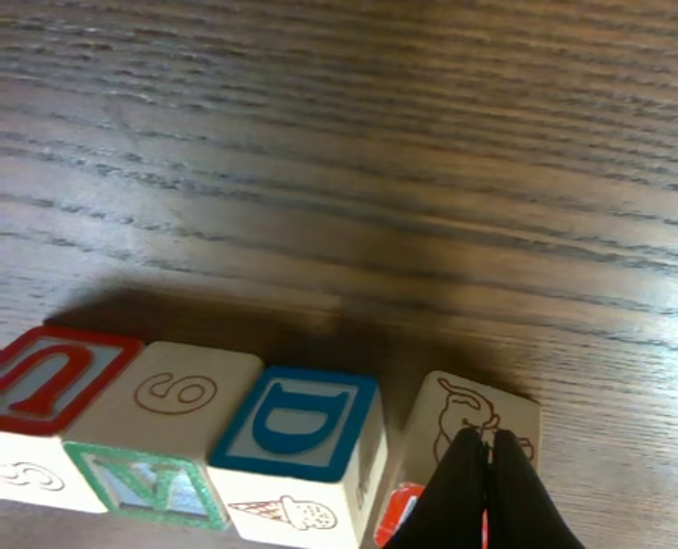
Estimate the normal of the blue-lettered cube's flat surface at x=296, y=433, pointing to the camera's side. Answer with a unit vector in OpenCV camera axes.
(-0.08, -0.79, -0.61)
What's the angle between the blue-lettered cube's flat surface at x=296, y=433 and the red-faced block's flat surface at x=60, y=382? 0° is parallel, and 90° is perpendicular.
2 deg
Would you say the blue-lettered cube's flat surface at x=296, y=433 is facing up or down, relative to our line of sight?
Up
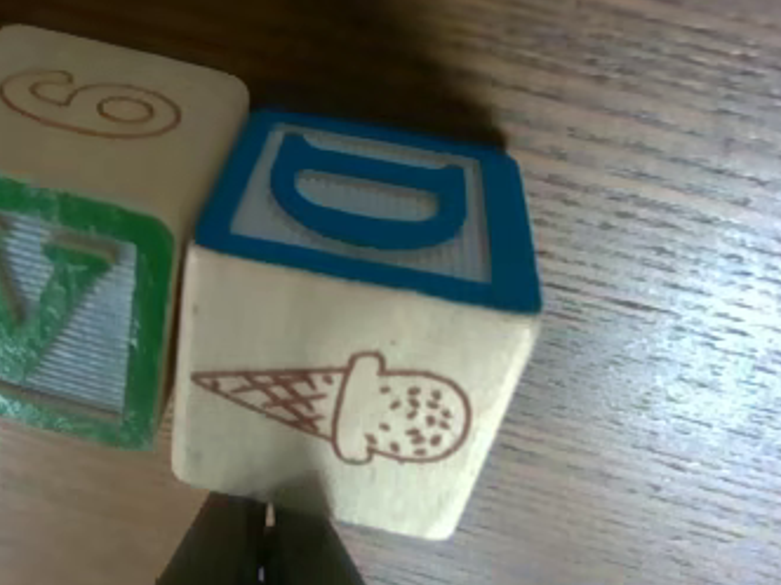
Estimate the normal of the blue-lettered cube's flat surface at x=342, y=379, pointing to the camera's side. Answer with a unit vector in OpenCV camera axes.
(-0.02, 0.57, -0.82)
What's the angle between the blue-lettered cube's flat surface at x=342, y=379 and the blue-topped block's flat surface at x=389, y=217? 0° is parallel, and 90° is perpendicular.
87 deg
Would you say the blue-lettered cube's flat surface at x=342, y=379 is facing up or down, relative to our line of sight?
Down
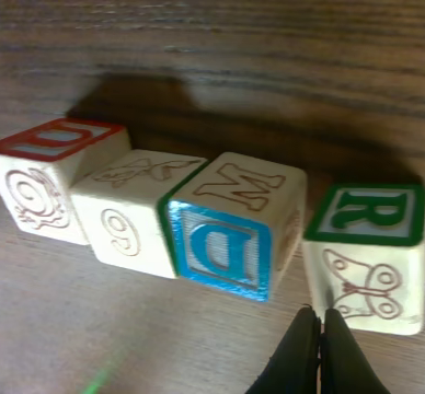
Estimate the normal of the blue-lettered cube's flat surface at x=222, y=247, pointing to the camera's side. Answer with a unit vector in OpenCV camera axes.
(-0.49, 0.44, -0.75)
